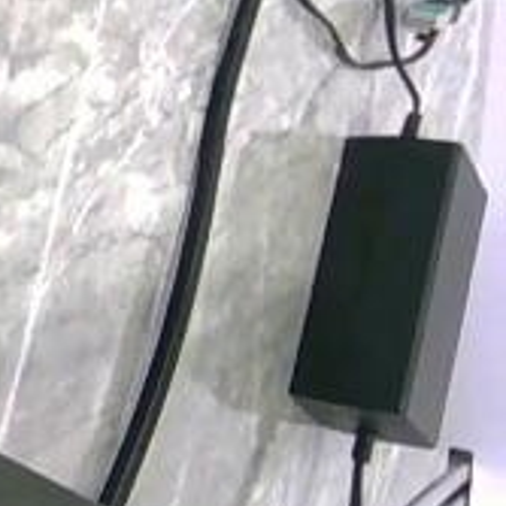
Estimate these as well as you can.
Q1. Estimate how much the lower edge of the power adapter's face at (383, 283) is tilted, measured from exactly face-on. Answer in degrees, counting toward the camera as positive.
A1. 16

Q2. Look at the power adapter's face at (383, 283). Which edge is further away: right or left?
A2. left

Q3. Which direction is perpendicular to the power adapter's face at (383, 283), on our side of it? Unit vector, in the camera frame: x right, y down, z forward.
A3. [-0.32, -0.29, -0.90]

